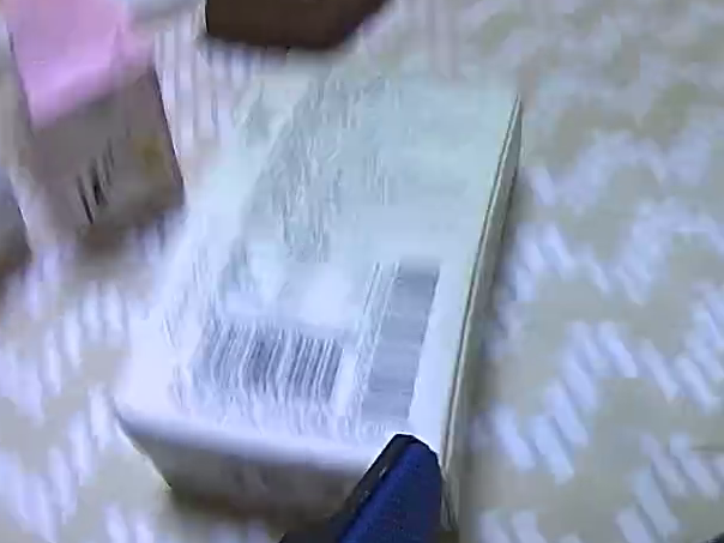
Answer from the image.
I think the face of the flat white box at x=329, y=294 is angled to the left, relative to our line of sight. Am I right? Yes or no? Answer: Yes
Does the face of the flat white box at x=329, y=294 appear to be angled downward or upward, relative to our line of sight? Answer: Up
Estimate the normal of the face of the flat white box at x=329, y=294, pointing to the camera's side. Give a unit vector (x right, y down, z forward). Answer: [-0.19, -0.65, -0.74]
